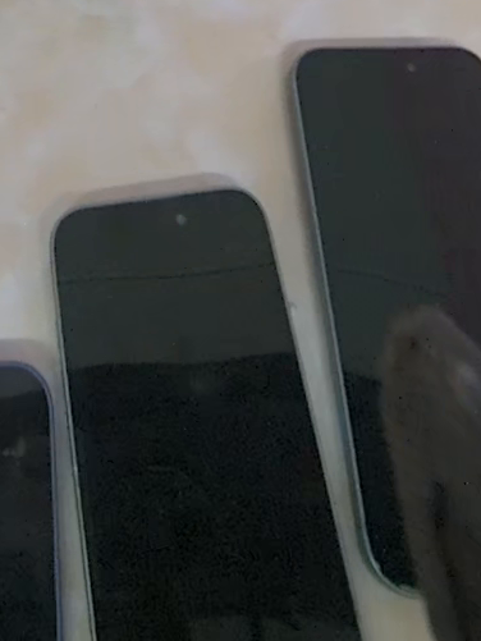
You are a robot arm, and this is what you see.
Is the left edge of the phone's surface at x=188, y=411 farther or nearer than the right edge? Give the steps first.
Normal (right, down, forward): (0.20, -0.12, -0.97)
Result: Nearer.
